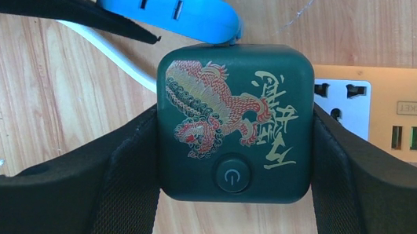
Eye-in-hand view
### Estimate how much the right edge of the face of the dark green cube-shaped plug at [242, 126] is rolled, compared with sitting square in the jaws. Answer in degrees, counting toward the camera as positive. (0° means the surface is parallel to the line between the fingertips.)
2

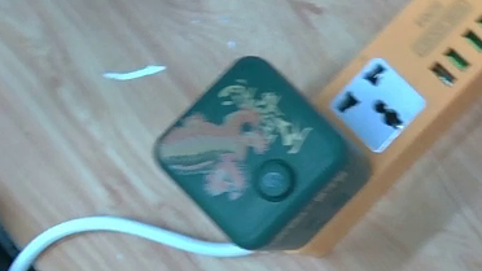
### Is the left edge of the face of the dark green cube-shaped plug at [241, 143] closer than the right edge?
Nope

